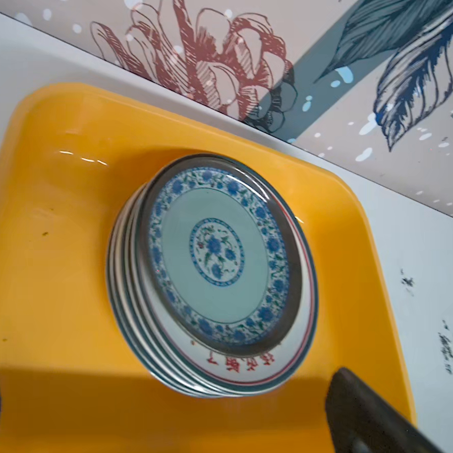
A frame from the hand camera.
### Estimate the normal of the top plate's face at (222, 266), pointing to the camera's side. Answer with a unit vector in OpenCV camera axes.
[0.57, -0.34, -0.75]

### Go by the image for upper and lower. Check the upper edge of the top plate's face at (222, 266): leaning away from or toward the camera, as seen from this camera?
Away from the camera.

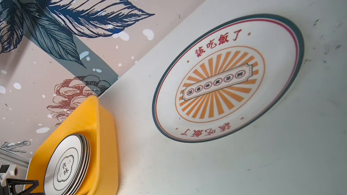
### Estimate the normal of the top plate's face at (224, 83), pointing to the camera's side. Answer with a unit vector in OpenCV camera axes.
[-0.52, -0.52, -0.67]

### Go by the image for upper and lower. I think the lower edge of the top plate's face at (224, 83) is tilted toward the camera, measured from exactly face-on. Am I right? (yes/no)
Yes.

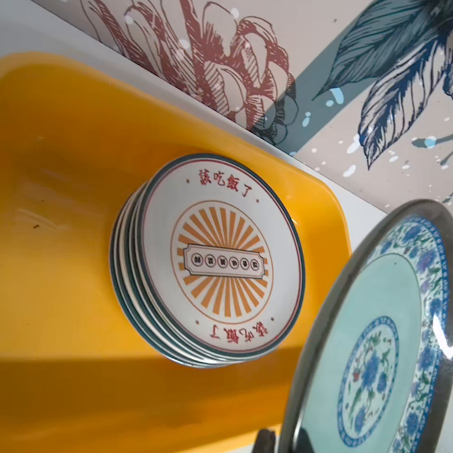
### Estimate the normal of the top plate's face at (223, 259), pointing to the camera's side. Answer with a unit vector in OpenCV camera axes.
[0.55, -0.37, -0.75]

